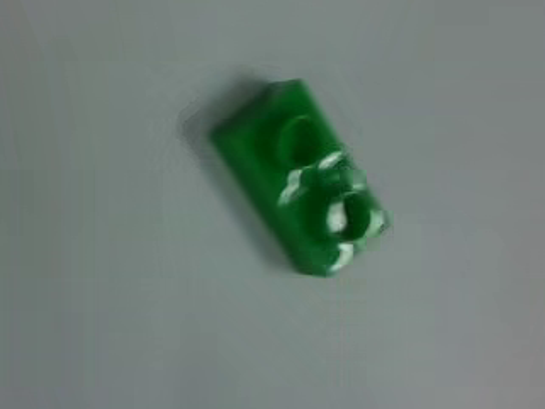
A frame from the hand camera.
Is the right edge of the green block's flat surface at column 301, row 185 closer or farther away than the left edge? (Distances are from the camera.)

farther away

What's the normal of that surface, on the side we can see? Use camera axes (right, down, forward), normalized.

x=0.43, y=0.06, z=-0.90

